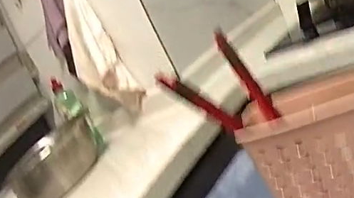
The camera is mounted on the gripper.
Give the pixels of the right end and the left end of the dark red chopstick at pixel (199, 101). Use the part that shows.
(241, 130) and (158, 73)

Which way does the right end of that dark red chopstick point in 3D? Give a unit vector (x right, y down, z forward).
x=0.81, y=0.53, z=0.26

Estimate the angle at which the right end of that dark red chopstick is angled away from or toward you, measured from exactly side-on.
away by 18°

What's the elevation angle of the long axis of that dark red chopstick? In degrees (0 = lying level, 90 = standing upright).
66°

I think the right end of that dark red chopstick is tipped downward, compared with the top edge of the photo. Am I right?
yes

